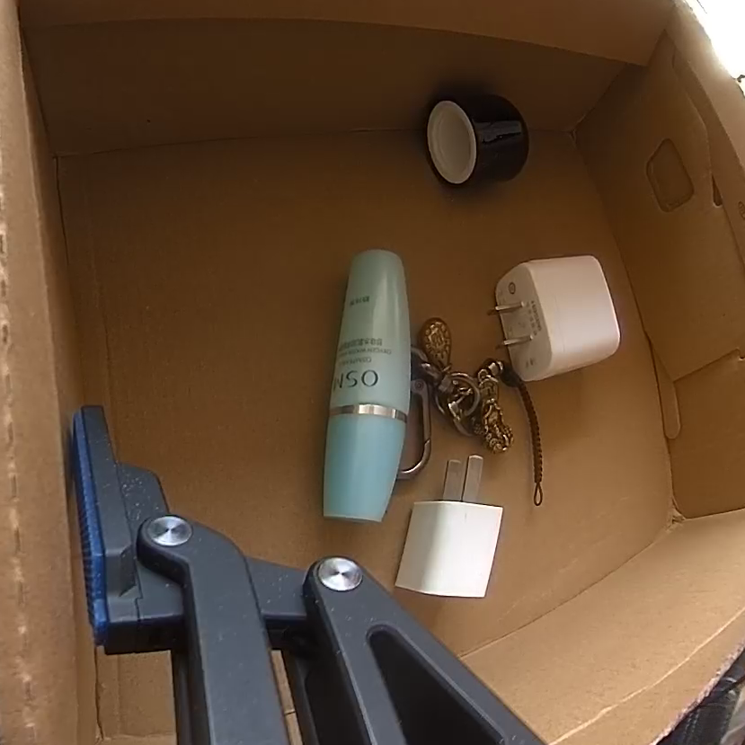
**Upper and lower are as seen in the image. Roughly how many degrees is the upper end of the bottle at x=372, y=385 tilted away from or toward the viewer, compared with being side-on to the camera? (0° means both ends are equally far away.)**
away by 16°

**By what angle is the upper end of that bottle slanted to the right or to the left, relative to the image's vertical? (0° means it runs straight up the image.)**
right by 6°

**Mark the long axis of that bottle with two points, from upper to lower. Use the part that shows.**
x=379, y=250 and x=351, y=520

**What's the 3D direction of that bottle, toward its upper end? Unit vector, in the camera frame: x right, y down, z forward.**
x=0.08, y=-0.96, z=0.28

